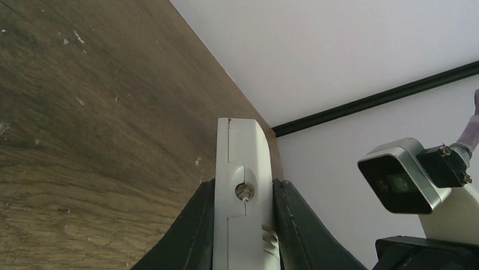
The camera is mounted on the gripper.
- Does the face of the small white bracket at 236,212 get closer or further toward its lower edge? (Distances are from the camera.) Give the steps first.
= Normal (right, down, forward): [-0.03, -0.40, -0.91]
Result: Closer.
